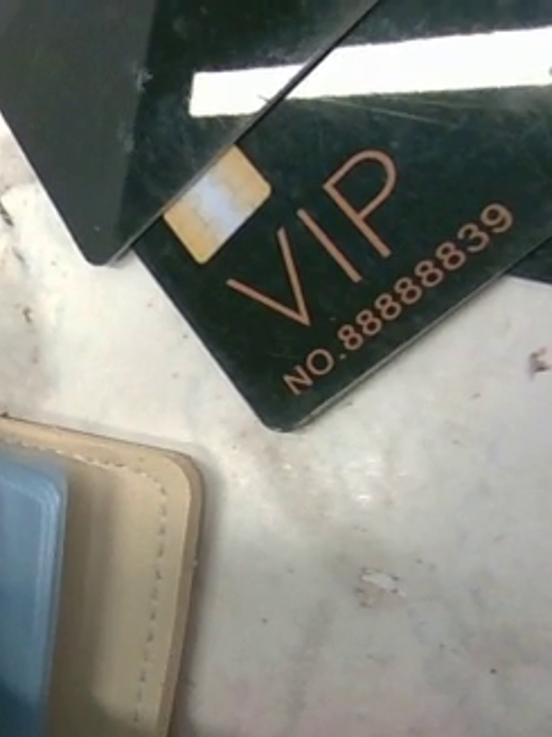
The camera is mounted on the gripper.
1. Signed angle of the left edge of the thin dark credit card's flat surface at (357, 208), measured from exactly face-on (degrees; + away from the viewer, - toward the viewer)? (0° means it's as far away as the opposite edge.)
25
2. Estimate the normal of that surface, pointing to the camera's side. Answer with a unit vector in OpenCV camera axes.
(-0.48, 0.06, -0.88)
